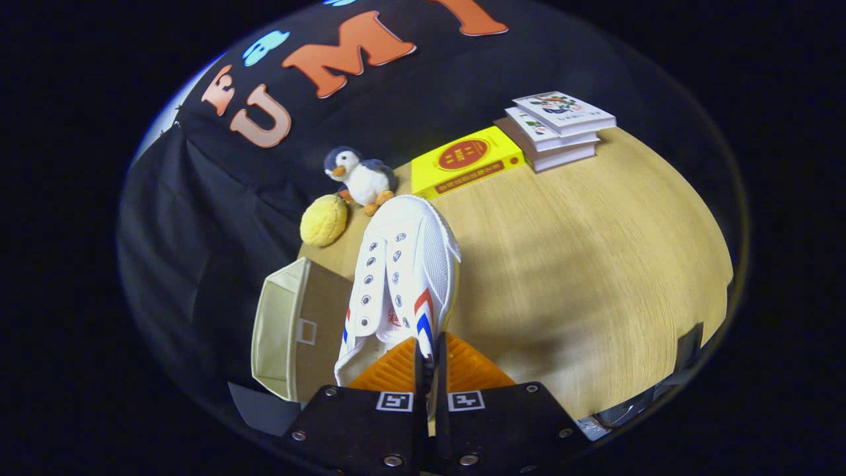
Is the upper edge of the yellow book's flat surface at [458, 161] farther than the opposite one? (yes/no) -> yes
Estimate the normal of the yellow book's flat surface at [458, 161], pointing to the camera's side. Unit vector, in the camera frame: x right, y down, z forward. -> (-0.50, -0.51, -0.70)
